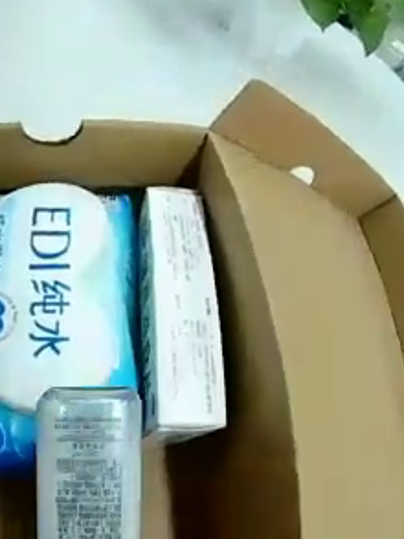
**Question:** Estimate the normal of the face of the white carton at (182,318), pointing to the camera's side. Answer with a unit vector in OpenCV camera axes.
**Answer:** (0.29, -0.52, -0.80)

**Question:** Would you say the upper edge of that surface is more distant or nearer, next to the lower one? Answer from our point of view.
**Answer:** More distant

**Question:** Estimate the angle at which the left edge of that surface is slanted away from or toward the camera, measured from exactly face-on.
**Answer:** 16° toward

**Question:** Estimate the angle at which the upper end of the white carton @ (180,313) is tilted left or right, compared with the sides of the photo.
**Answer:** 4° left

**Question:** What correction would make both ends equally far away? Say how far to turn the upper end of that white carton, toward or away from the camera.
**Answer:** Turn it 28° toward the camera

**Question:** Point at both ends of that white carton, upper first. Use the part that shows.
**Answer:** (167,186) and (185,440)

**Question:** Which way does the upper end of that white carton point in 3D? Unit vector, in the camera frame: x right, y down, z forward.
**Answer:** (-0.09, -0.85, 0.51)

